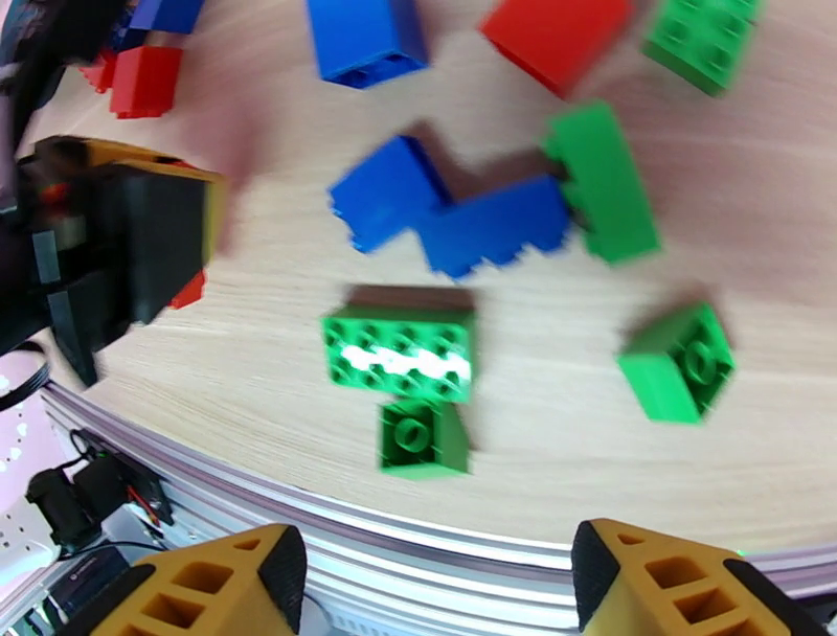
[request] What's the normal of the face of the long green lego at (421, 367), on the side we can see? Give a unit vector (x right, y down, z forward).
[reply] (-0.37, 0.26, -0.89)
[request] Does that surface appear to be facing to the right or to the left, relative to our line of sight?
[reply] left
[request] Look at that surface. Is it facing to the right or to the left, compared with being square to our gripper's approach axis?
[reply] left
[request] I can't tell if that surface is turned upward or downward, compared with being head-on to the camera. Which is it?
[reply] down
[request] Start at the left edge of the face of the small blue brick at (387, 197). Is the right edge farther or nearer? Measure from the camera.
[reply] nearer
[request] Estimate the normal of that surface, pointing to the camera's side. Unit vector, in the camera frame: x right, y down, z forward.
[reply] (-0.38, 0.30, -0.88)
